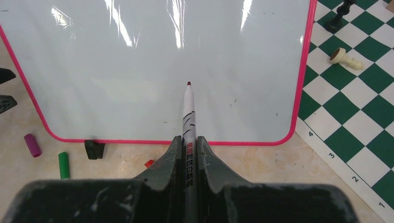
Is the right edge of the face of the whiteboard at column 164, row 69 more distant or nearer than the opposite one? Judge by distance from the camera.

Nearer

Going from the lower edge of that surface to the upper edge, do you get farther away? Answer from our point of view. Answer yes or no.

No

